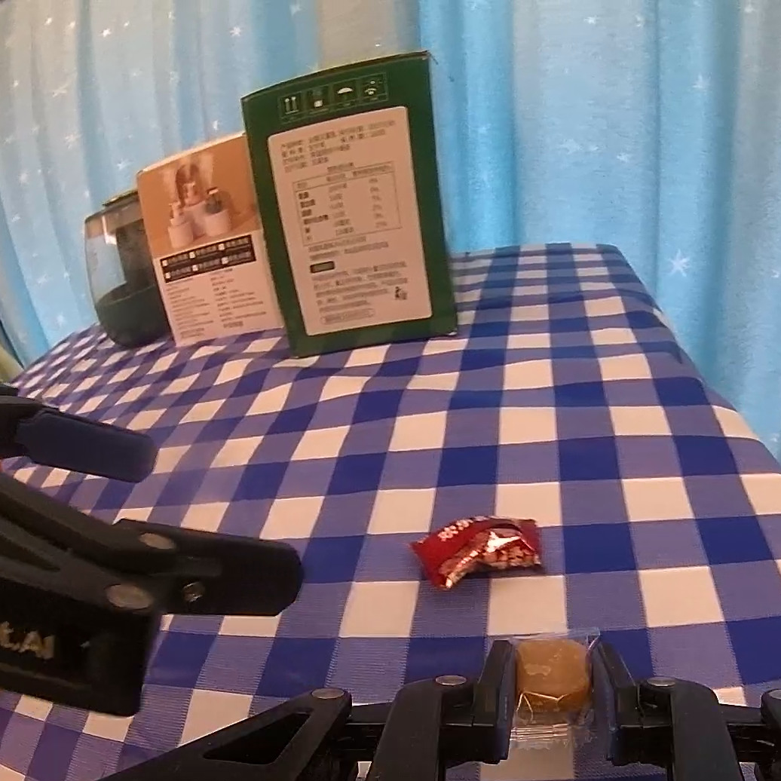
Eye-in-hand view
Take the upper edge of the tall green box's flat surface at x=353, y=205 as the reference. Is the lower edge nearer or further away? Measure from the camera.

further away

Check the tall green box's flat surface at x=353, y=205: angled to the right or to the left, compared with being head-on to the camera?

left

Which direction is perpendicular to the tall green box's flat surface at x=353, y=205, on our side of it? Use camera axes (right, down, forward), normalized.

[-0.15, 0.46, -0.87]

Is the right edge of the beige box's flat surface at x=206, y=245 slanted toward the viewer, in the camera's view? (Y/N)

Y

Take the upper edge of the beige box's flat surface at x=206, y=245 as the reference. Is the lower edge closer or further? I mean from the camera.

further

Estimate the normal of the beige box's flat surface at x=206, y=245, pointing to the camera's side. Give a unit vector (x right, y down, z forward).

[-0.29, 0.45, -0.84]

